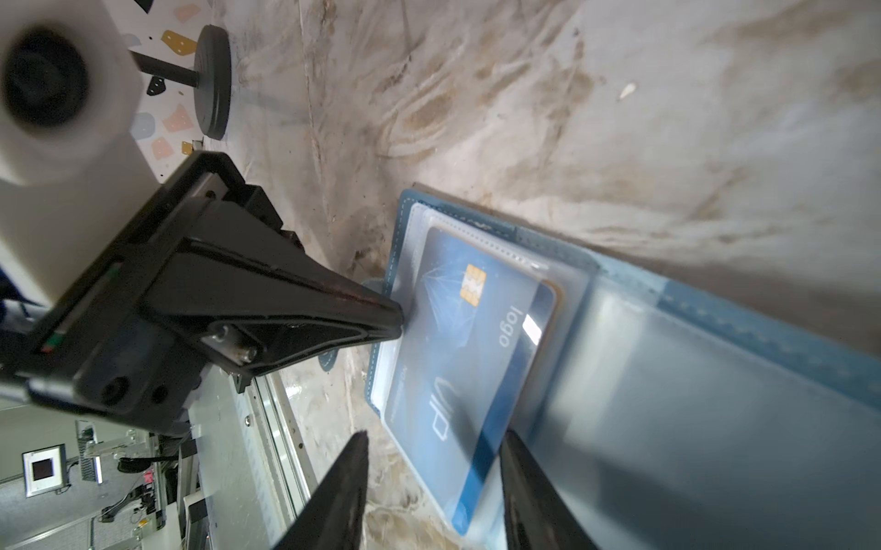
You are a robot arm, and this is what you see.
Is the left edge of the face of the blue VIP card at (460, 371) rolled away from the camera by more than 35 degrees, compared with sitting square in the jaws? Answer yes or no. Yes.
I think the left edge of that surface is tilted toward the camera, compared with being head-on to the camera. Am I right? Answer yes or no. No.
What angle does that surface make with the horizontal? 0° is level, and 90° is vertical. 2 degrees.
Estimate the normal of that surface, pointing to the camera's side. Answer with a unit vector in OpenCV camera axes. (-0.70, 0.01, -0.71)
